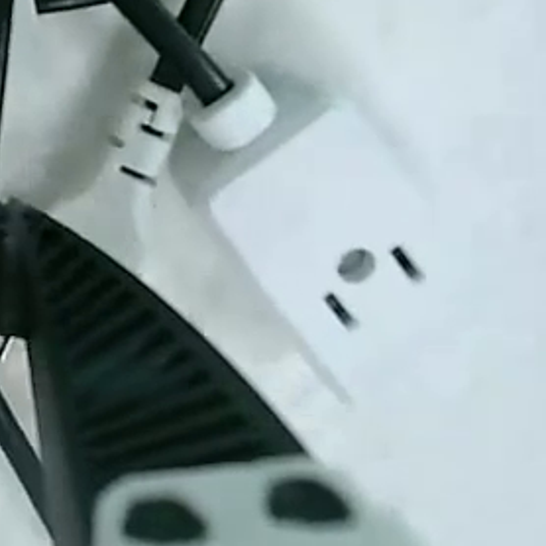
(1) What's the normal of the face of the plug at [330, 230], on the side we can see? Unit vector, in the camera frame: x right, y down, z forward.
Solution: [0.40, 0.36, -0.84]
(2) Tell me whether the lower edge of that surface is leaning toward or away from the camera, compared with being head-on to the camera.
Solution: away from the camera
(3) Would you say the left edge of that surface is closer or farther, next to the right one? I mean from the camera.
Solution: closer
